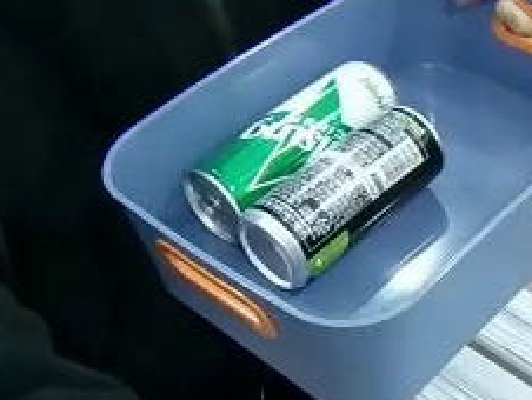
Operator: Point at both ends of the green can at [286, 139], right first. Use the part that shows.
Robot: [384, 72] and [192, 210]
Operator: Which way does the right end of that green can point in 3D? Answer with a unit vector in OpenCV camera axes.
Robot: x=0.73, y=-0.58, z=0.36
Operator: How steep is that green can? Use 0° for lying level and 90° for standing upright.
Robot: 0°
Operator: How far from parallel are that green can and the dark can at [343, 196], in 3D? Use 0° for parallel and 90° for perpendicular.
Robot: 2°
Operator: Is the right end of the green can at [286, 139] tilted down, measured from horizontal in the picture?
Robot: no
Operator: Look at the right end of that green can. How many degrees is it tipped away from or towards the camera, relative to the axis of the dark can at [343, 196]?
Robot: 2° towards
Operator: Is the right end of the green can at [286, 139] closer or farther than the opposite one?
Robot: farther
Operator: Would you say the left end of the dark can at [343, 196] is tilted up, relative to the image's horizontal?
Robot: no
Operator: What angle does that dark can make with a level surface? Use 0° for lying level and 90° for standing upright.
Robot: 1°
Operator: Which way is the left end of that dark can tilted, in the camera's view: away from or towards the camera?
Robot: towards
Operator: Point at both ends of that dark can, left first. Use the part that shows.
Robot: [256, 266] and [433, 129]
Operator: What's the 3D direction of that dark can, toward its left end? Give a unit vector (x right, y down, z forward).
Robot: x=-0.72, y=0.57, z=-0.39
